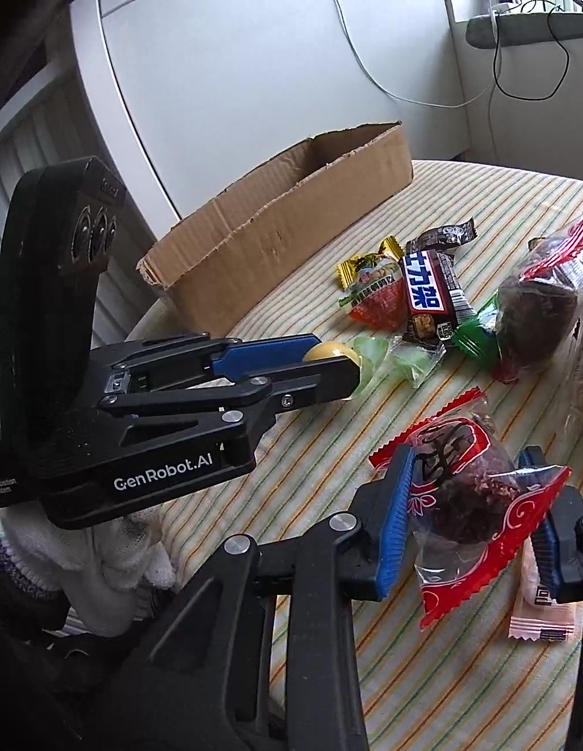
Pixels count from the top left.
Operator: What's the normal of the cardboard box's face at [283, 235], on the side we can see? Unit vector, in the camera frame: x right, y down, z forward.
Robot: [0.60, 0.45, -0.66]
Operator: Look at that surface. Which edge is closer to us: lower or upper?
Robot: upper
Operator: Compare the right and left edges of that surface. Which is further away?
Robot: right
